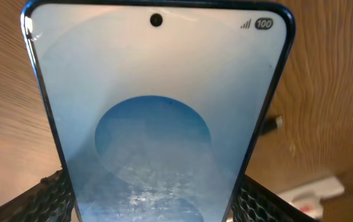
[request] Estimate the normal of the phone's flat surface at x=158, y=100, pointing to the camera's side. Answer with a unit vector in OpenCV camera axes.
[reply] [0.04, 0.47, -0.88]
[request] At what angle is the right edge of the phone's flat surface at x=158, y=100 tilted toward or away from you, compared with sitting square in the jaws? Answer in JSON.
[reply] {"direction": "toward", "degrees": 2}
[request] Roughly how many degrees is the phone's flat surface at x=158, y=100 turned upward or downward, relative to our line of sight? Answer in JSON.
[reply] {"direction": "down", "degrees": 25}
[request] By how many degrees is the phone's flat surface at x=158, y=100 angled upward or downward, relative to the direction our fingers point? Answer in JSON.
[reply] {"direction": "down", "degrees": 2}
